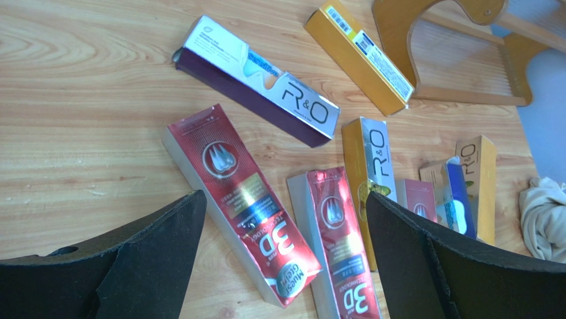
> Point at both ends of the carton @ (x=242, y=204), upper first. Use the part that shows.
(x=184, y=116) and (x=301, y=294)
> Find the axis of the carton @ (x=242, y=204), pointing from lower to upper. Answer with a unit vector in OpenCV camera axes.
x=-0.54, y=-0.84, z=-0.04
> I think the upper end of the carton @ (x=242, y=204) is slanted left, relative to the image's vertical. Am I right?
yes
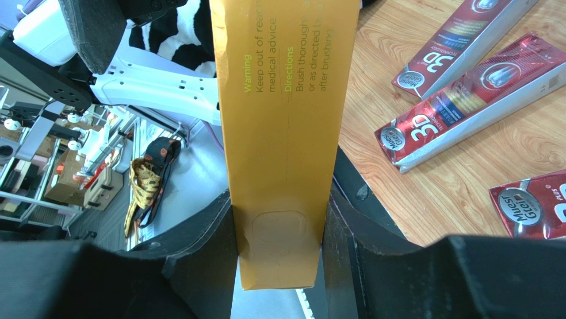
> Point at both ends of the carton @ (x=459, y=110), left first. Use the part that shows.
(x=384, y=153) and (x=564, y=51)
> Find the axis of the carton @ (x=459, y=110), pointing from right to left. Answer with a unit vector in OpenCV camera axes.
x=-0.76, y=0.51, z=0.41
